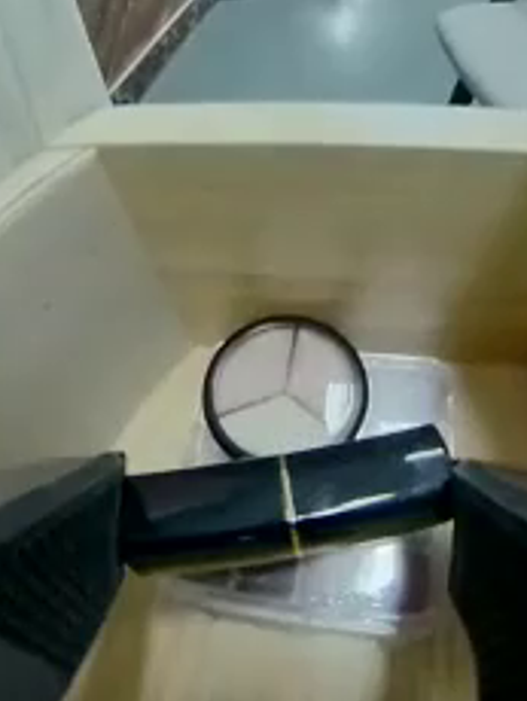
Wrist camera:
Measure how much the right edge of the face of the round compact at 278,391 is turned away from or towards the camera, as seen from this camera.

towards by 7 degrees

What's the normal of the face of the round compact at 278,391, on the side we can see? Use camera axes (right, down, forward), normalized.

x=-0.16, y=-0.21, z=-0.97

